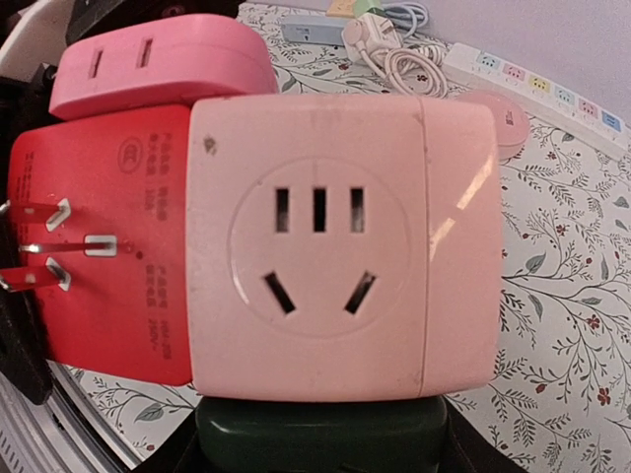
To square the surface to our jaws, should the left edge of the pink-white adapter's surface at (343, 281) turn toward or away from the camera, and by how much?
0 degrees
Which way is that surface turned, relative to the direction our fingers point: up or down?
up
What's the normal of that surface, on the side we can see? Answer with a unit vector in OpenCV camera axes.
(-0.01, 0.00, -1.00)
